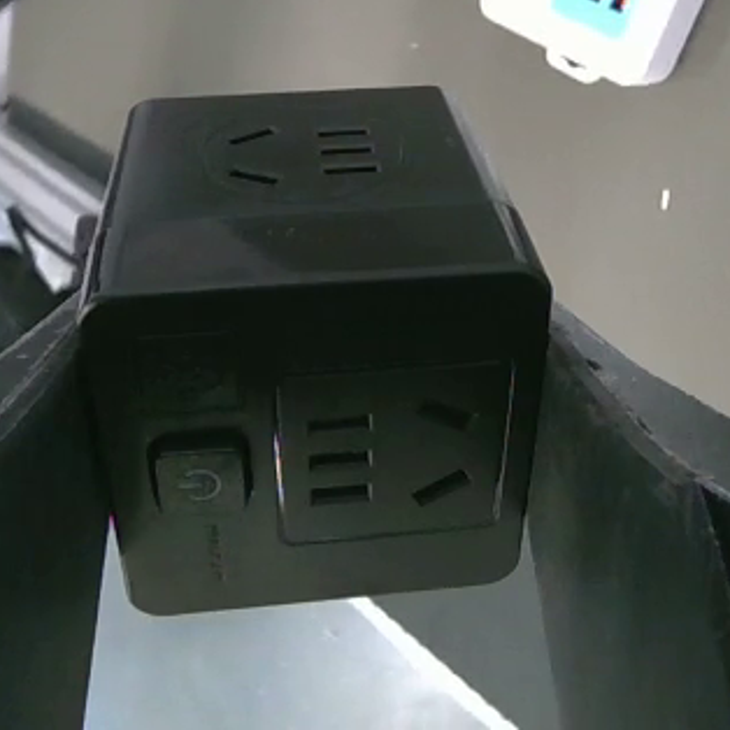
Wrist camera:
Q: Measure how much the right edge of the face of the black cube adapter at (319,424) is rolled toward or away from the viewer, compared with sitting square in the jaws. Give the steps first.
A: Normal (right, down, forward): (0.11, 0.62, -0.78)
Line between the fingertips: (1.00, 0.00, 0.03)
Result: 5° away.
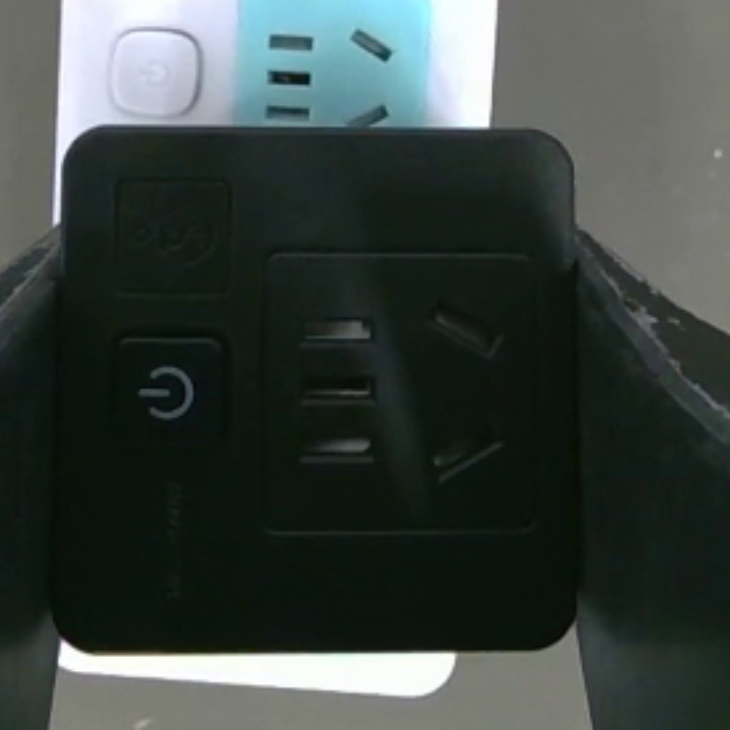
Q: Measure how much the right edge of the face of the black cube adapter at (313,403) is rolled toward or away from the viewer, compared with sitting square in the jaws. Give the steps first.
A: Normal (right, down, forward): (0.04, 0.09, -0.99)
Line between the fingertips: (1.00, 0.00, 0.03)
Result: 1° away.
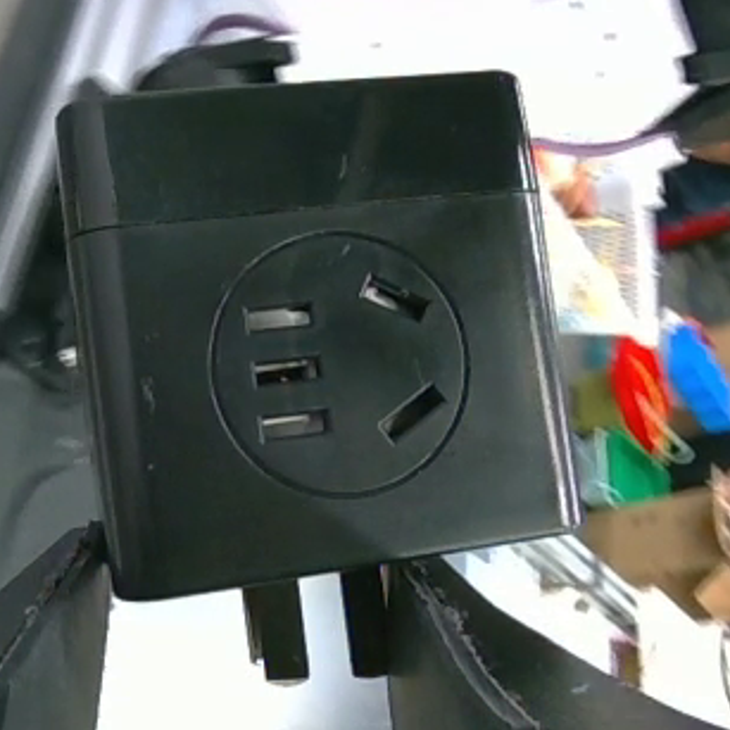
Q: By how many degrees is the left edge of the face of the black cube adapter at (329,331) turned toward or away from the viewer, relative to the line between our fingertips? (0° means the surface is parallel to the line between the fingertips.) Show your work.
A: Normal (right, down, forward): (0.27, -0.10, -0.96)
Line between the fingertips: (0.99, 0.00, 0.11)
Result: 9° toward.
